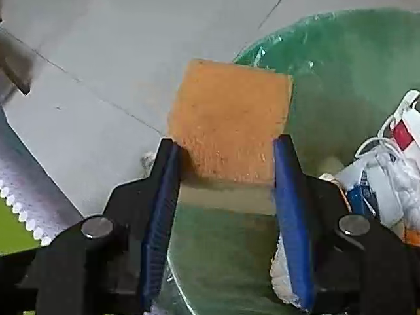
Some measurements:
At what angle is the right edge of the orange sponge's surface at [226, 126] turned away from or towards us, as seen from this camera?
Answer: towards by 1 deg
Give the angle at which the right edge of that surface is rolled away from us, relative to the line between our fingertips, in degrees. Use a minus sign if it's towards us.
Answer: -1
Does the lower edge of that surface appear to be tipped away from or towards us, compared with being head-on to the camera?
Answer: towards
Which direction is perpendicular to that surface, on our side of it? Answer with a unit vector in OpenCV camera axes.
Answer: (-0.04, -0.44, -0.90)
